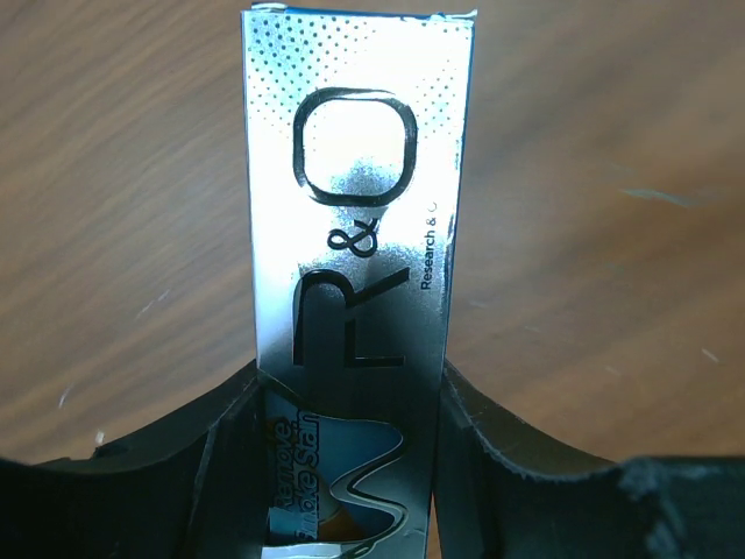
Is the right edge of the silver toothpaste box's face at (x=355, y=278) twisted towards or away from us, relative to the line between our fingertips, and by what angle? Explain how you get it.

Normal (right, down, forward): [0.00, 0.24, -0.97]
Line between the fingertips: [1.00, 0.00, 0.00]
Result: 0°

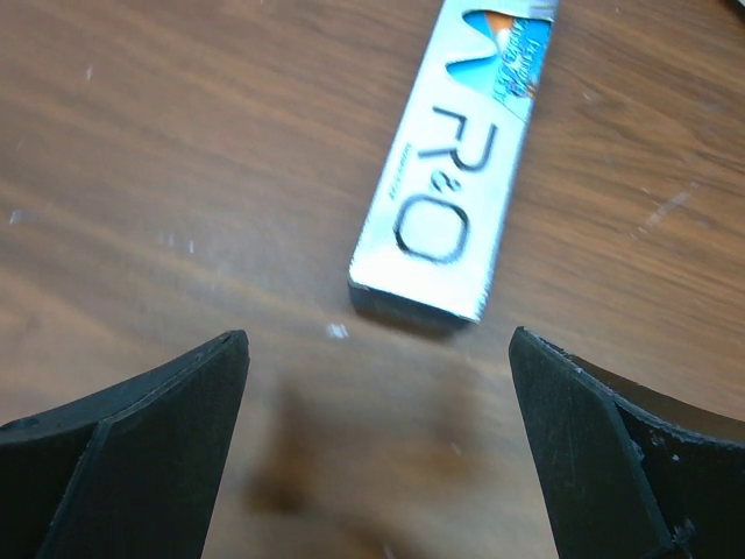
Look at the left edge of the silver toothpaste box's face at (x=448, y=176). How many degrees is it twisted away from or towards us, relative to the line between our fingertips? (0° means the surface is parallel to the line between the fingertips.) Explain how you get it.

Normal (right, down, forward): [0.02, -0.26, -0.96]
Line between the fingertips: [1.00, 0.00, -0.02]
Result: 2° towards

